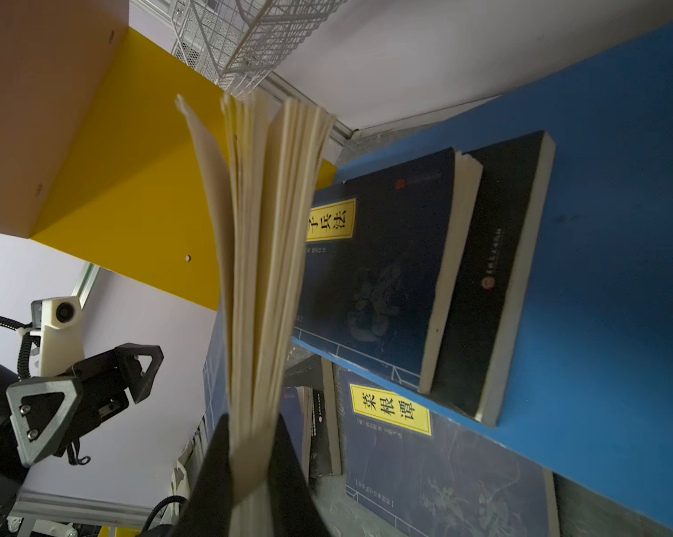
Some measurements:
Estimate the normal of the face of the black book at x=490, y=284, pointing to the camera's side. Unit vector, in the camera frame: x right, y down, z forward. [-0.76, -0.36, -0.55]
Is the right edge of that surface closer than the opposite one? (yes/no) Yes.
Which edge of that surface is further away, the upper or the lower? The upper edge.
